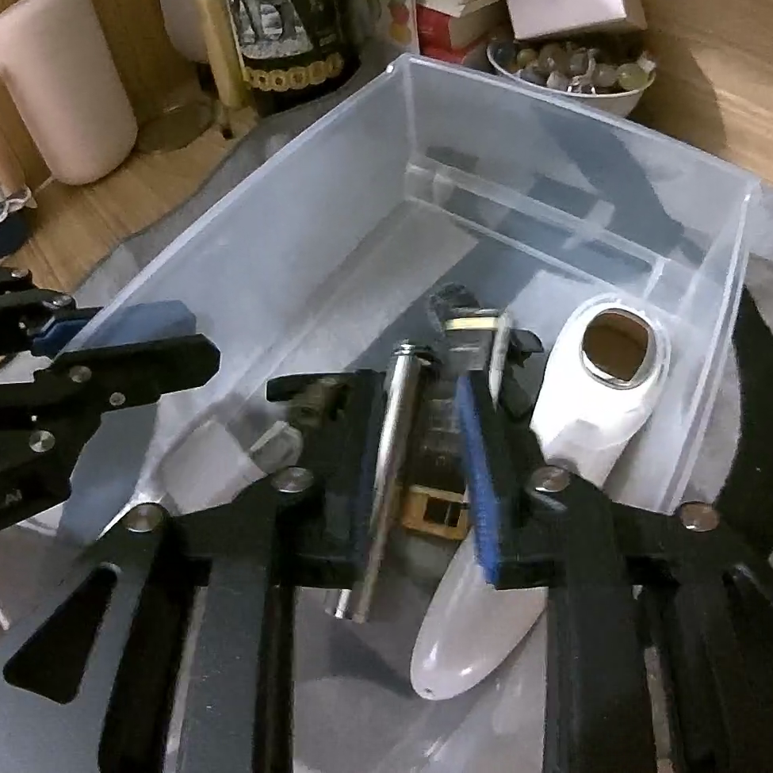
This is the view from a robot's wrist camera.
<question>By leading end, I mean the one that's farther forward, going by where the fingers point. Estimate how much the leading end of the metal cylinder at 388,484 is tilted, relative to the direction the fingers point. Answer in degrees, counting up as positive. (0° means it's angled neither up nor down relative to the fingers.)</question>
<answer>45</answer>
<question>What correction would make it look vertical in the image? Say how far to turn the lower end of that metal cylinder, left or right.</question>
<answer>Turn it 10 degrees right</answer>
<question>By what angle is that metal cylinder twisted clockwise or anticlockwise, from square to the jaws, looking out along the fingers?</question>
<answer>13 degrees clockwise</answer>
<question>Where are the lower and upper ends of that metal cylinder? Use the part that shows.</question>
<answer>362,623 and 413,342</answer>
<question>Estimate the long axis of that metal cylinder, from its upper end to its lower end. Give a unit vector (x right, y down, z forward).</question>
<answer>[-0.18, 0.95, -0.27]</answer>
